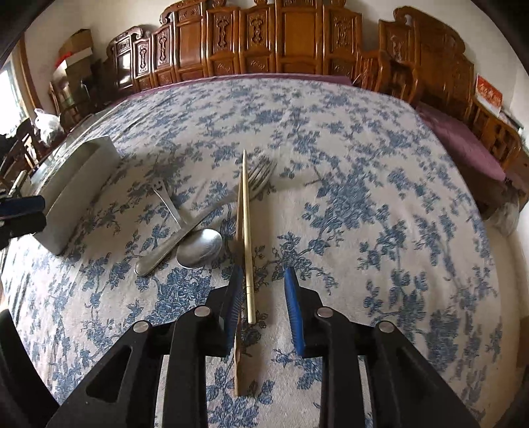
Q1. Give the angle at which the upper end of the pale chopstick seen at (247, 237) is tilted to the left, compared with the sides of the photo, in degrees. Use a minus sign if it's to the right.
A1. 3

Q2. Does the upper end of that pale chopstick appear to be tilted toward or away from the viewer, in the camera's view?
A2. Away

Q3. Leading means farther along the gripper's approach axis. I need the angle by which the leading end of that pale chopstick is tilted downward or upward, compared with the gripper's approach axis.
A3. Up by 41°

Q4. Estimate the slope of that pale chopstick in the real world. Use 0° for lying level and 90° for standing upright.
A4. 1°

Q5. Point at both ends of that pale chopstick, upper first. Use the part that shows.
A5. (244, 150) and (252, 324)

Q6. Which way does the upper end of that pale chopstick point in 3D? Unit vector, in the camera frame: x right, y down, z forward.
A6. x=-0.08, y=-0.79, z=0.60

